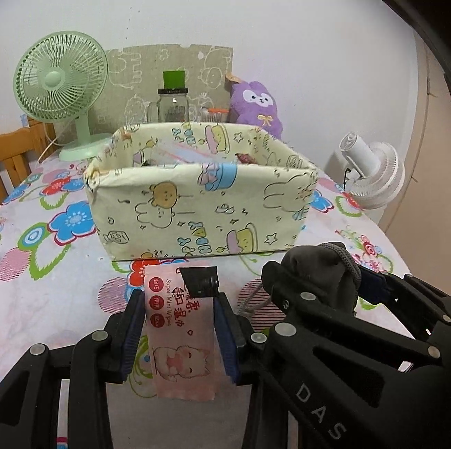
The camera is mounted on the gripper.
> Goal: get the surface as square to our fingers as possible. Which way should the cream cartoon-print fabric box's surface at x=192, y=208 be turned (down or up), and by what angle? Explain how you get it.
Normal (right, down, forward): x=0.25, y=0.65, z=-0.71
Fingers: x=-0.23, y=-0.19, z=0.95
Result: Turn it 30° up
